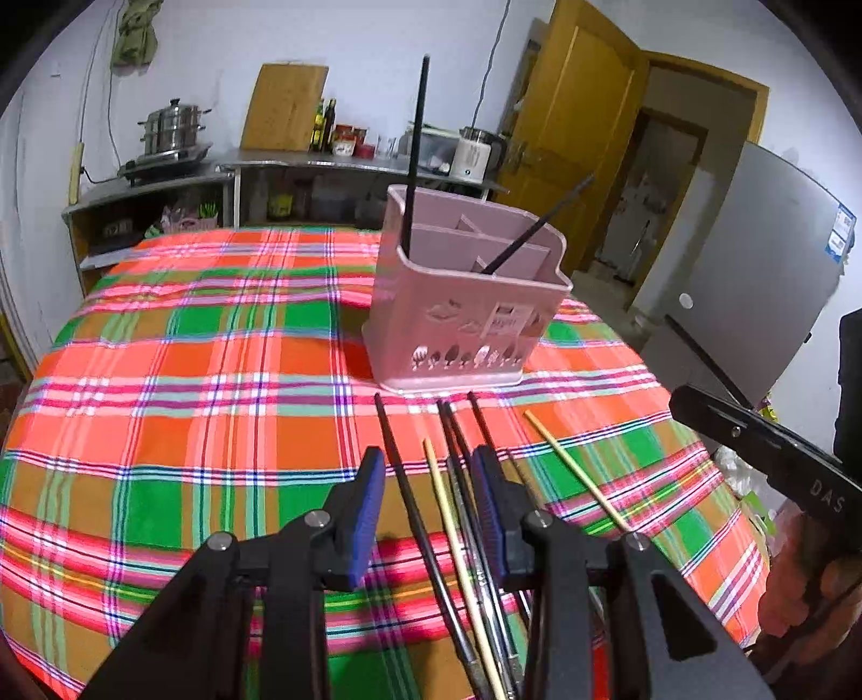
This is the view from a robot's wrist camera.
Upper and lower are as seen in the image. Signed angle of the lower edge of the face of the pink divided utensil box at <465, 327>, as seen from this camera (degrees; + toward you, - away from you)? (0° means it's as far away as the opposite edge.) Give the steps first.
Normal (right, down, forward): x=0.29, y=0.69, z=-0.67
Result: -43
